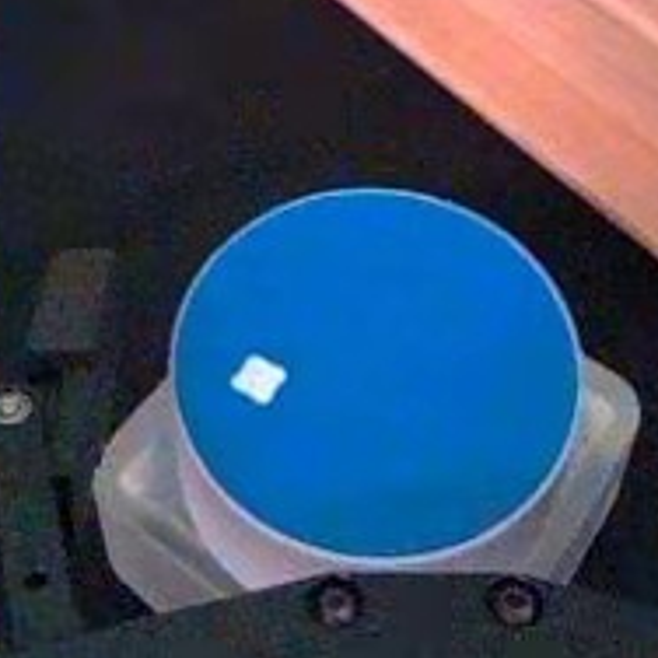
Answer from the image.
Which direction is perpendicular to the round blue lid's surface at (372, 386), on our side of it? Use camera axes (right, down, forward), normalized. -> x=-0.04, y=-0.57, z=-0.82
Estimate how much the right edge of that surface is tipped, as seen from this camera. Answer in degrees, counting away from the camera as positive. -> -1
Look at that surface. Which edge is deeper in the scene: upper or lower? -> Upper
